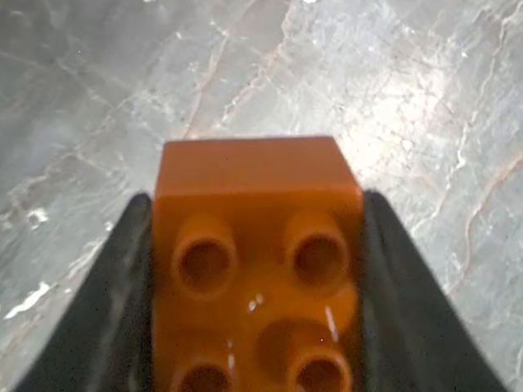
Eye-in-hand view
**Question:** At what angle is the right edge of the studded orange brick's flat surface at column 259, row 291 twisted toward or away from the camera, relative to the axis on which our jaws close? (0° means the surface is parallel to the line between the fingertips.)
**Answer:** 3 degrees away

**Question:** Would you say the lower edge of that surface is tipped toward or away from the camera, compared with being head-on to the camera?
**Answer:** Away

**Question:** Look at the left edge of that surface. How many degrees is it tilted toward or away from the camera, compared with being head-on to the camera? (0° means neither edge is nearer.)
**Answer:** 4 degrees toward

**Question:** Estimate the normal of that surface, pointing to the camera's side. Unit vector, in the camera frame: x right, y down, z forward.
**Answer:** [0.07, 0.30, -0.95]

